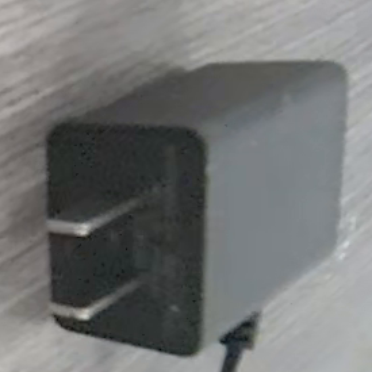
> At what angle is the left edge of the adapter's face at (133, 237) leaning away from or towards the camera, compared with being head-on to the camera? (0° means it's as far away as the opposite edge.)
18 degrees away from the camera
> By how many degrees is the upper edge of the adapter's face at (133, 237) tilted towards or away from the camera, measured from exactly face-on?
13 degrees towards the camera
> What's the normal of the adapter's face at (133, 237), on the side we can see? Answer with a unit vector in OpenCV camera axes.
x=-0.26, y=0.17, z=-0.95
